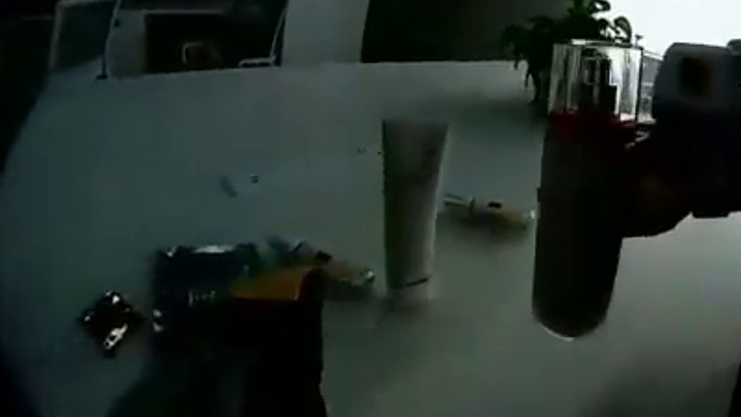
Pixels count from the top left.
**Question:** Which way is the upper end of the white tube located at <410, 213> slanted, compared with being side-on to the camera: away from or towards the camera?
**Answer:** Towards.

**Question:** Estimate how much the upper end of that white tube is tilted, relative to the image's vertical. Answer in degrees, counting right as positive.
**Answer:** 3

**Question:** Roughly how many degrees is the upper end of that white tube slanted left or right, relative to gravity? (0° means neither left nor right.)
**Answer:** 1° left.

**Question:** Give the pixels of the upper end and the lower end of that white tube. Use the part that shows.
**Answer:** <418, 118> and <407, 307>

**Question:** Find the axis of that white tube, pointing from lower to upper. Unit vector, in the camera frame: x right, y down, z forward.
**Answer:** (0.03, -0.85, -0.52)

